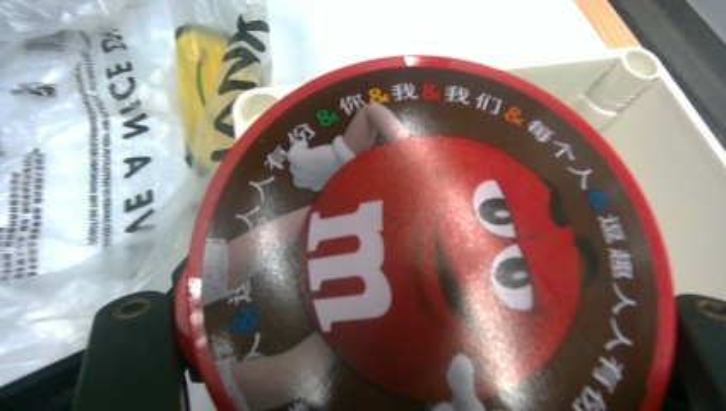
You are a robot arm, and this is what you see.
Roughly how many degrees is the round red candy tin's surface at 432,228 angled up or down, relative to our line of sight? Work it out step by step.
Normal (right, down, forward): (0.00, -0.27, -0.96)
Result: Up by 12 degrees
